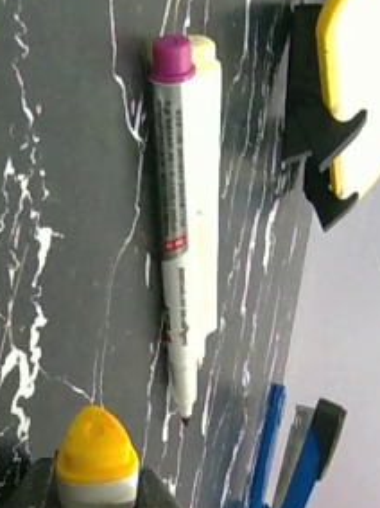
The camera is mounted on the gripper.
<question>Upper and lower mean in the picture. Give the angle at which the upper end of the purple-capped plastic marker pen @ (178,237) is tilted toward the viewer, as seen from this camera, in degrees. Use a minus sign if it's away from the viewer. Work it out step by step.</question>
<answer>Ends: upper (171,36); lower (185,420)
Axis, lower to upper (right, down, forward): (-0.03, -0.80, -0.60)
Result: 38</answer>
